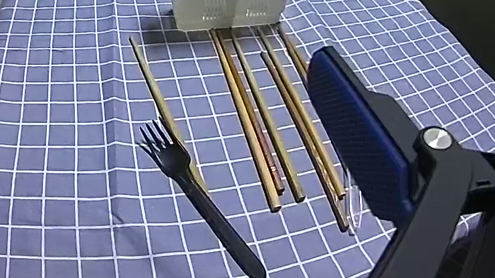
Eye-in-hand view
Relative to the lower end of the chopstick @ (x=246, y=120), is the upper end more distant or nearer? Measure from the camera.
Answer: More distant
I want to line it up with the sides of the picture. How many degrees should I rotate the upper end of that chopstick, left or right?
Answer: Turn it right by 19°
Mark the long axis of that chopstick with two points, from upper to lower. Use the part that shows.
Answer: (x=214, y=30) and (x=276, y=210)
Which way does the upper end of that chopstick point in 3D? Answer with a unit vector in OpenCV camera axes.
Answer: (-0.27, -0.79, 0.54)
